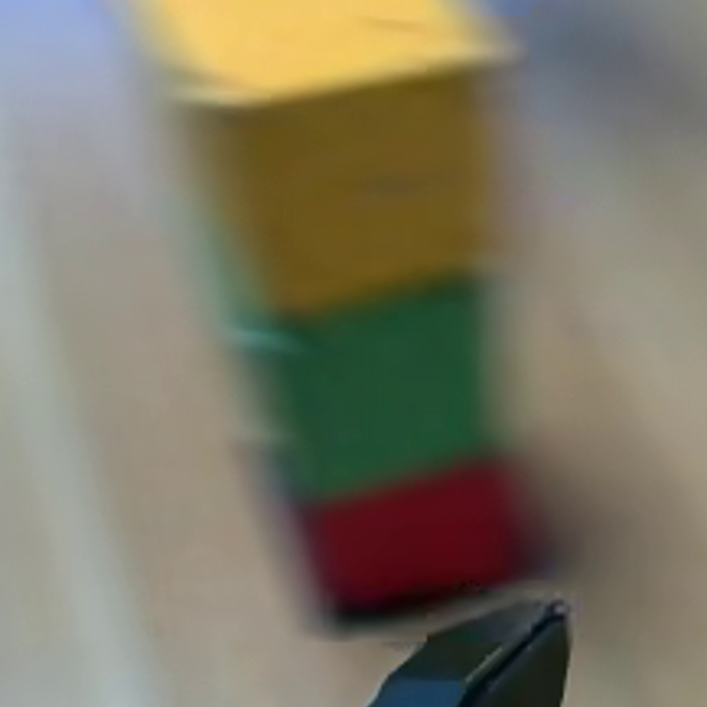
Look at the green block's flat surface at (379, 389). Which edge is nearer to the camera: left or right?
The left edge
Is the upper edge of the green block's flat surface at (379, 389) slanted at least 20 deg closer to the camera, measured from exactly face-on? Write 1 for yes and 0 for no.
1
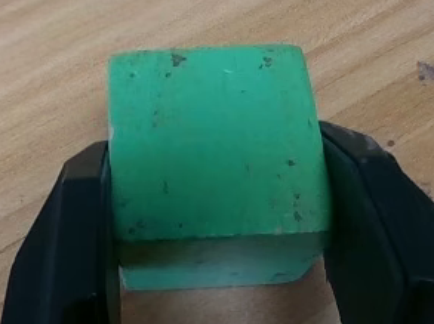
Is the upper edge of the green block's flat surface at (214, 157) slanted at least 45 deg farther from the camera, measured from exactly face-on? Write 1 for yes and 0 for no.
0
